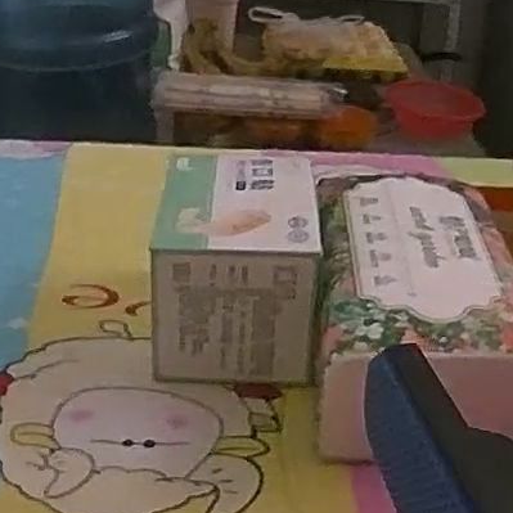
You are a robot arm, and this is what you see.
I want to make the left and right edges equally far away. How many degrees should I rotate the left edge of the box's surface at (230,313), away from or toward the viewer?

Turn it 2 degrees toward the viewer

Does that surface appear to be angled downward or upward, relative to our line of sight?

Downward

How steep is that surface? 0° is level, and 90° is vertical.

88 degrees

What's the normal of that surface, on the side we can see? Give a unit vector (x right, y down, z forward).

[0.00, 0.50, -0.87]

